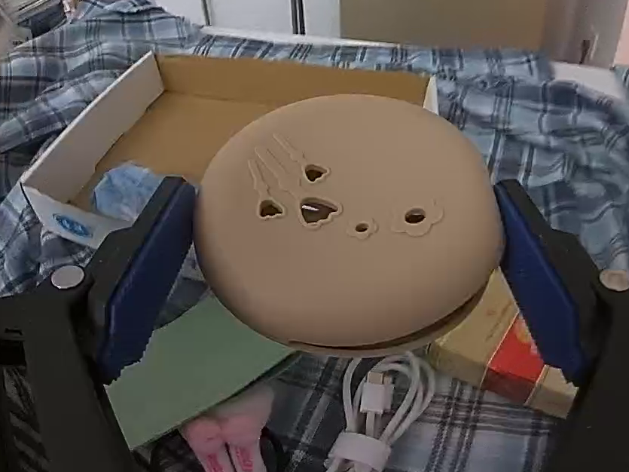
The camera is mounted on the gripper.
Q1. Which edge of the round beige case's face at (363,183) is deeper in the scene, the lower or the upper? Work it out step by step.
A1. Normal (right, down, forward): x=-0.09, y=-0.52, z=-0.85
Result: Upper.

